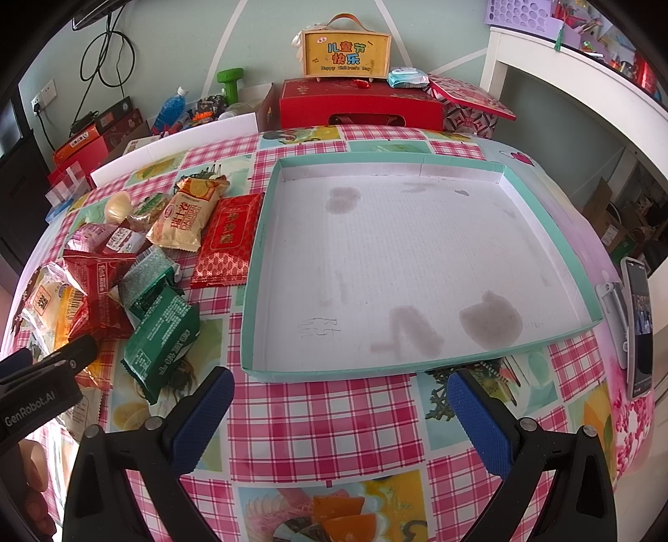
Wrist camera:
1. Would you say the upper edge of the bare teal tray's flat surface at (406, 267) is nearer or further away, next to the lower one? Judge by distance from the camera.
further away
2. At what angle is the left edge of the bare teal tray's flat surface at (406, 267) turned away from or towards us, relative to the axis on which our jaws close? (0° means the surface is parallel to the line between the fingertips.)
2 degrees away from us
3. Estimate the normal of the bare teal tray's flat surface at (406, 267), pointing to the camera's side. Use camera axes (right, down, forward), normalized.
[-0.04, -0.60, -0.80]
